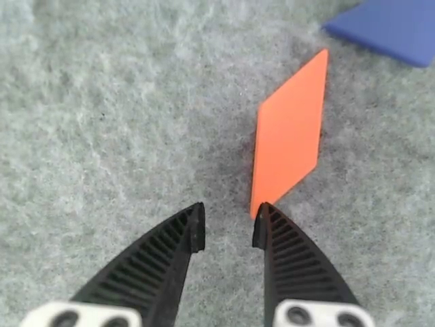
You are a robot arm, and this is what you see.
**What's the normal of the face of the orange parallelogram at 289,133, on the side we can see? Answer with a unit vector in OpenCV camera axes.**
[0.02, 0.15, -0.99]

